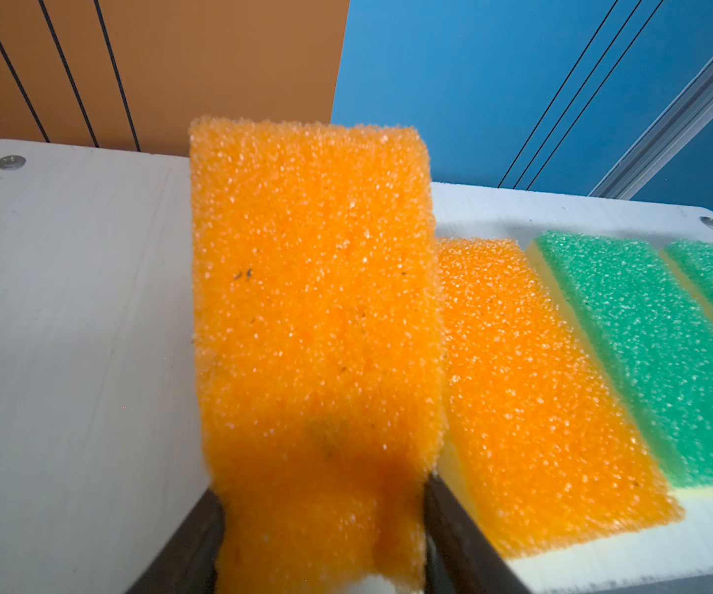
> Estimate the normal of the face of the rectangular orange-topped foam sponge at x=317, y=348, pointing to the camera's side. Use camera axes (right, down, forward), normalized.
x=0.21, y=-0.12, z=-0.97
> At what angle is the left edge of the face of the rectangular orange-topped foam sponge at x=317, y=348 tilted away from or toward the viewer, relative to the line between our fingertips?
7° toward the viewer
